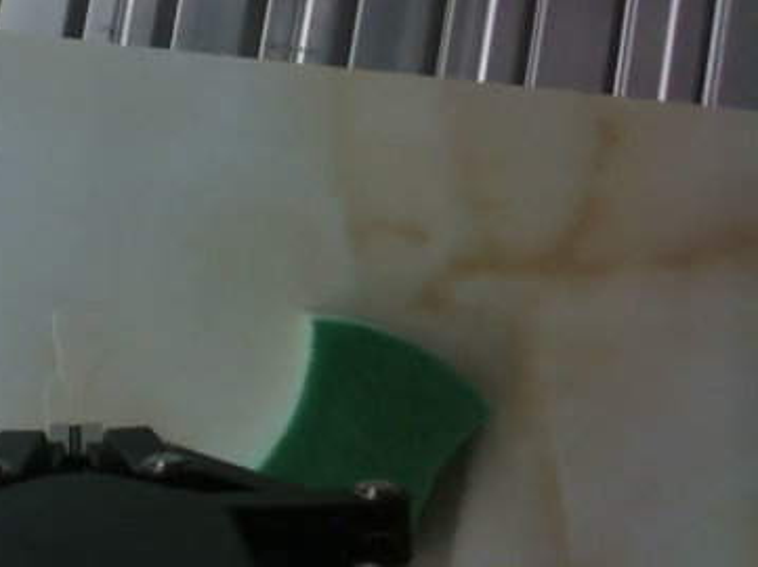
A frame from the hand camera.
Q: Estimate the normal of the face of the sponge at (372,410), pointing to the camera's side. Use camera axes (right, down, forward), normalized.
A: (0.28, 0.05, -0.96)
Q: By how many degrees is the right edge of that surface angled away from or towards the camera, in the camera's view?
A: 16° away from the camera.
